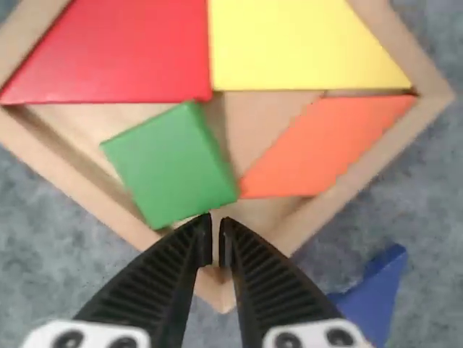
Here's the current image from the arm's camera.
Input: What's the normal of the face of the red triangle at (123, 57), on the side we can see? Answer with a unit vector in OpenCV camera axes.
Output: (0.07, 0.22, -0.97)
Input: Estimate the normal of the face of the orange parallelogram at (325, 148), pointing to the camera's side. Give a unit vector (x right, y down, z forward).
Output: (0.07, 0.28, -0.96)
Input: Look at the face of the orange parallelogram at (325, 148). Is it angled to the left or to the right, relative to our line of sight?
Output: Right.
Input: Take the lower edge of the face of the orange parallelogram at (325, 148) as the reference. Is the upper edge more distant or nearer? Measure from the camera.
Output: Nearer.
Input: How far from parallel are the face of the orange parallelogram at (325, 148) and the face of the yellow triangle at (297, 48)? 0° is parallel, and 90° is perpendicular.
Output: 2 deg.
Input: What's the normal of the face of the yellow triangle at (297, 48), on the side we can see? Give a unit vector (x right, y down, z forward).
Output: (0.05, 0.26, -0.97)
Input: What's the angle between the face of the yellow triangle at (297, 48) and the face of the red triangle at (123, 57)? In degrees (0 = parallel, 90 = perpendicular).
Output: 3 deg.
